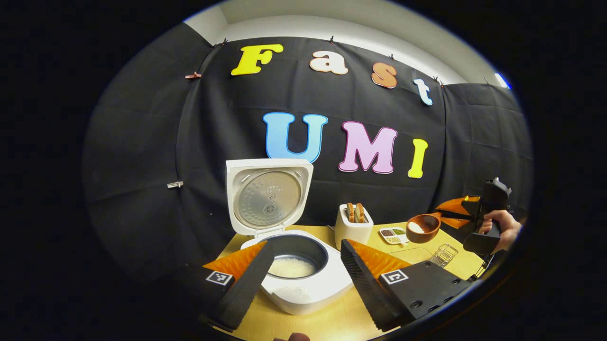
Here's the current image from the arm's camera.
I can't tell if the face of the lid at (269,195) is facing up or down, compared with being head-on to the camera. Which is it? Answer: Down
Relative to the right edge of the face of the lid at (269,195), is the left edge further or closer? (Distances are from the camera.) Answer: Closer
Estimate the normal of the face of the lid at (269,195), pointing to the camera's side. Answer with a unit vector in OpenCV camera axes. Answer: x=0.59, y=0.35, z=-0.73
